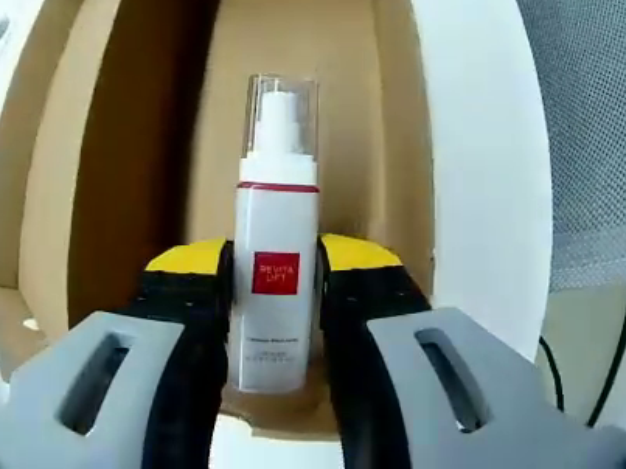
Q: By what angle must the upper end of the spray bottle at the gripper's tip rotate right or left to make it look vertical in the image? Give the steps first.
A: Ends: upper column 285, row 77; lower column 266, row 393
Result: turn it left by 3°
